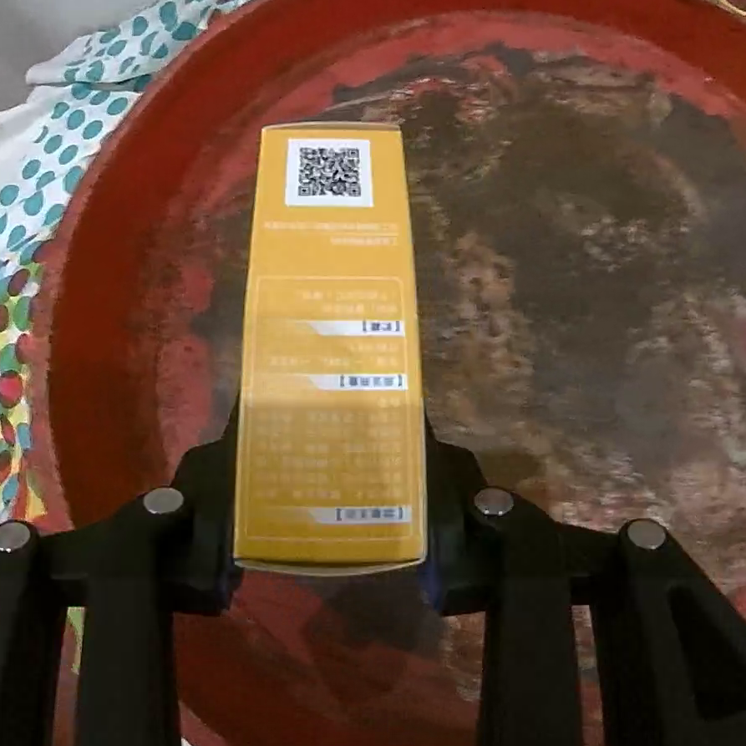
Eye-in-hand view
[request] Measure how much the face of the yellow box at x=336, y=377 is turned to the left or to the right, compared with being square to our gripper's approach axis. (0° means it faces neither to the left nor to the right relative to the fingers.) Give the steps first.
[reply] Normal (right, down, forward): (0.06, -0.21, -0.98)
Fingers: (-0.09, -0.46, 0.88)
Result: To the left by 3 degrees.
